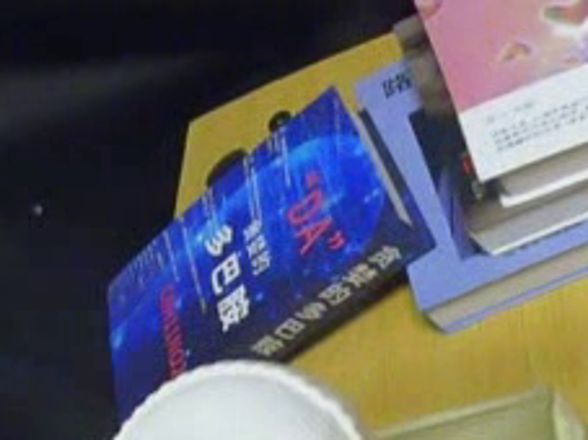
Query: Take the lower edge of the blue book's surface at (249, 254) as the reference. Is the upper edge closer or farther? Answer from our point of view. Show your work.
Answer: Normal (right, down, forward): x=-0.69, y=-0.46, z=-0.56
Result: Farther
